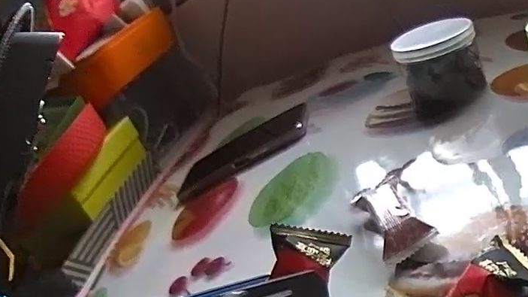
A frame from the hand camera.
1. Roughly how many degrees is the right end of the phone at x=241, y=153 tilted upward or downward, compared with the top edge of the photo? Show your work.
Ends: right x=310, y=115; left x=174, y=194
Result: 30 degrees upward
